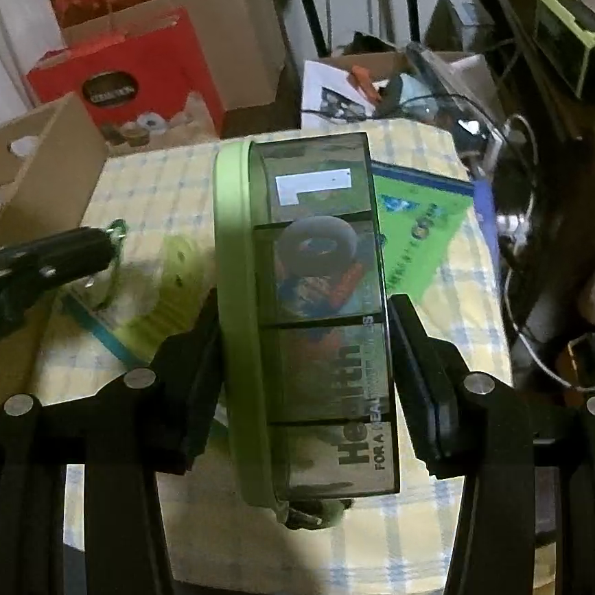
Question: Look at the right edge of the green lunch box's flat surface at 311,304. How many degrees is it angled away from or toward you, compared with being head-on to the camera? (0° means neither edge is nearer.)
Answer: Toward by 3 degrees

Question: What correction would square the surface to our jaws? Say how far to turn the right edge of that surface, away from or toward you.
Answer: Turn it away from me by 3 degrees

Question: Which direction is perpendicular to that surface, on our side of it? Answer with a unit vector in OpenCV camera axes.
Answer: [-0.08, -0.01, -1.00]

